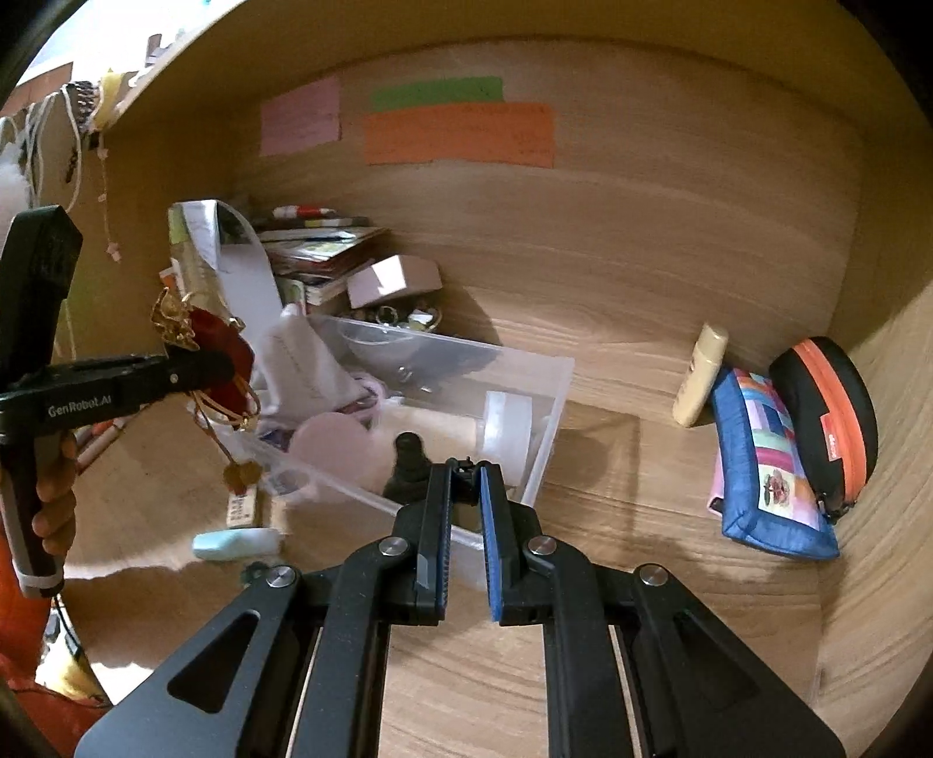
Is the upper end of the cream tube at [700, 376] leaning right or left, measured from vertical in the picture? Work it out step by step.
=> Ends: upper [717, 326]; lower [679, 425]
Result: Right
